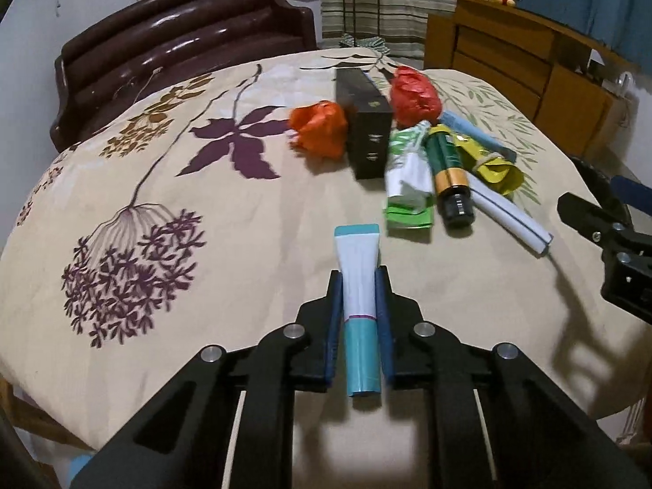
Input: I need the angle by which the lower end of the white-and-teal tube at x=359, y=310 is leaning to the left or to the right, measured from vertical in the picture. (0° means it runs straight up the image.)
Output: 3 deg right
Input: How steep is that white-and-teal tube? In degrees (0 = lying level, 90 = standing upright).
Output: 7 deg
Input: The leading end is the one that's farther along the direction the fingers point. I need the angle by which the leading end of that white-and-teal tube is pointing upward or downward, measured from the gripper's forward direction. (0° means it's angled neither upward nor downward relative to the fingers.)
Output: 27 deg up
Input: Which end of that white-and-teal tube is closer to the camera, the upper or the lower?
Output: lower
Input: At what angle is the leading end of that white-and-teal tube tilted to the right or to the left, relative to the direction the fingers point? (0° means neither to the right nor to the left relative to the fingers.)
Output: 2 deg left
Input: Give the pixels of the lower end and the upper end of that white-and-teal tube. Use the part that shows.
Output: x=363, y=395 and x=355, y=224
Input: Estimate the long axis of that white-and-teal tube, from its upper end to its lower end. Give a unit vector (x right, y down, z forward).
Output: [-0.05, 0.75, -0.66]
